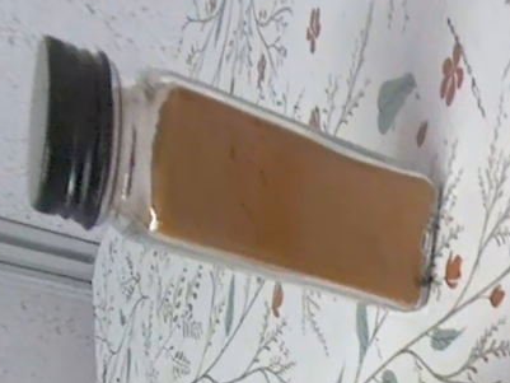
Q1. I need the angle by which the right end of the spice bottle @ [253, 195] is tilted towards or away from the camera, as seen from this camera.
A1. away from the camera by 14°

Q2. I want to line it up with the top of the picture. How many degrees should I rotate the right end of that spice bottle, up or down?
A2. turn it up by 18°

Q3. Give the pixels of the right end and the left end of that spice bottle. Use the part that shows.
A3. [435, 254] and [28, 123]

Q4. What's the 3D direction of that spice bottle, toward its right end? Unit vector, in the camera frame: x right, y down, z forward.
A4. x=0.95, y=0.21, z=0.24

